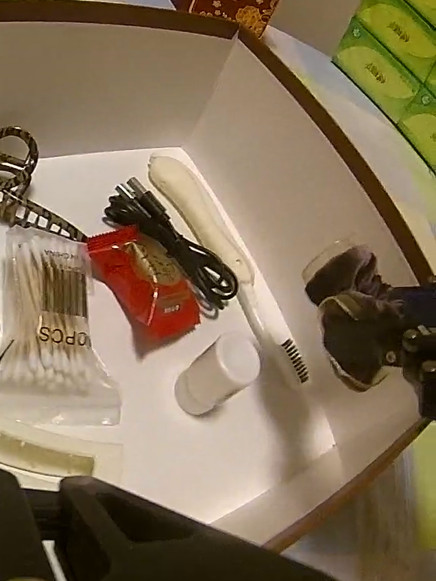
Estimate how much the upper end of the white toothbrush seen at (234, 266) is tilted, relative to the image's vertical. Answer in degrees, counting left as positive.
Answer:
31
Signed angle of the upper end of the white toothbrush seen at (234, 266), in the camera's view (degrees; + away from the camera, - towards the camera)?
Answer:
5
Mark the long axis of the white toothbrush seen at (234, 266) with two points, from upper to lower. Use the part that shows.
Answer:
(157, 152) and (297, 388)
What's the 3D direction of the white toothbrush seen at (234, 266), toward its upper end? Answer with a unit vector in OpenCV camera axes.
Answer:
x=-0.53, y=-0.85, z=0.06
